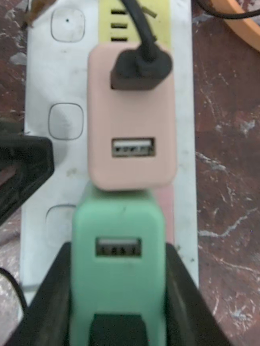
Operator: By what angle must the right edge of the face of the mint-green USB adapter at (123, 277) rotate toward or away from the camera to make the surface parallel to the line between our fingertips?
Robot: turn it 2 degrees toward the camera
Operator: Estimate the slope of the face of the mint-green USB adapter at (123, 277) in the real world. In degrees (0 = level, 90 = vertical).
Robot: 3 degrees
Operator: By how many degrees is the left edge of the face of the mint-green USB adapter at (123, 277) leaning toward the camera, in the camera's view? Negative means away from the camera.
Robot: 3
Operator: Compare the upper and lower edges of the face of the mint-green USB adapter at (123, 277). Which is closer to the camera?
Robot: upper
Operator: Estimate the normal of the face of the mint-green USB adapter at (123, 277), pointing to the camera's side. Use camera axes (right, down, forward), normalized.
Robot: [0.08, 0.12, -0.99]
